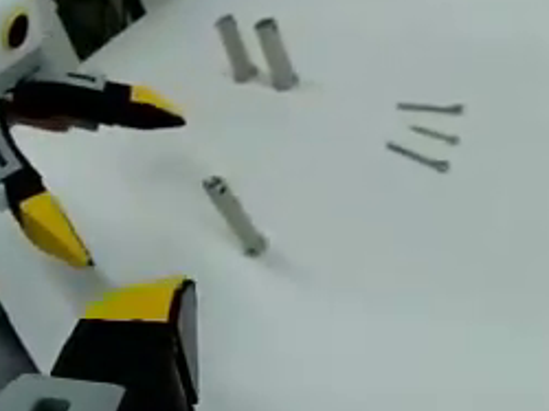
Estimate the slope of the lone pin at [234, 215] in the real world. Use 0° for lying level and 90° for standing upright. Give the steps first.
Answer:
Ends: upper [209, 175]; lower [261, 255]
Axis, lower to upper (right, down, forward): (-0.35, -0.64, -0.68)
Up: (-0.35, -0.63, -0.70)
Result: 88 degrees
